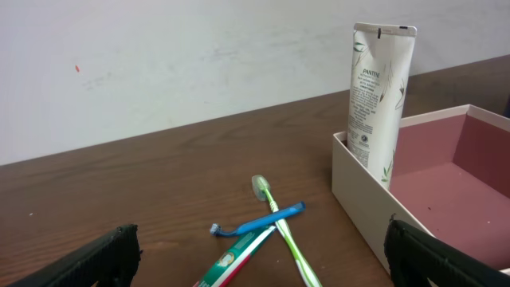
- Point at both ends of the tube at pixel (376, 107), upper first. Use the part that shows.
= (383, 20) and (370, 186)
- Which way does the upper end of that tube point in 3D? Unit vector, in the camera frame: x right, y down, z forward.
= x=-0.10, y=-0.92, z=-0.38
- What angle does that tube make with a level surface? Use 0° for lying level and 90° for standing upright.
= 81 degrees
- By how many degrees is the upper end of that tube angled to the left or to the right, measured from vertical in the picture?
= 5 degrees right
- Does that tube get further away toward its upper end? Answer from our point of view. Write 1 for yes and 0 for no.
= 0
